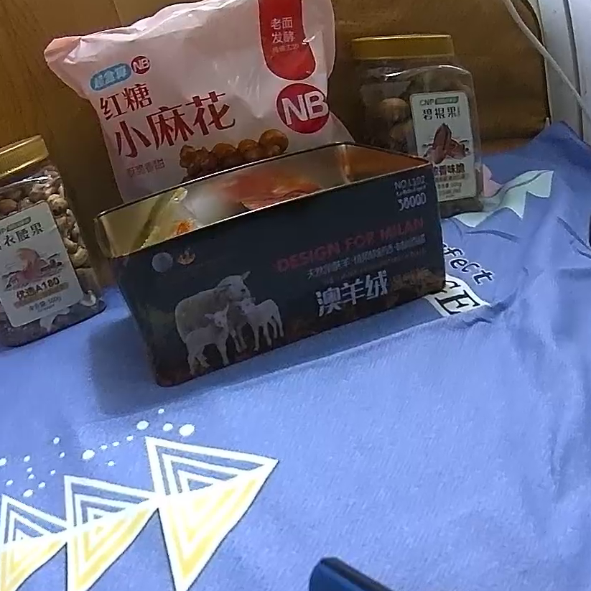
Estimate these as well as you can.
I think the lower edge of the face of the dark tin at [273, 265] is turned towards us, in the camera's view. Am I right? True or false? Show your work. Normal (right, down, forward): (0.39, 0.33, -0.86)
Result: False
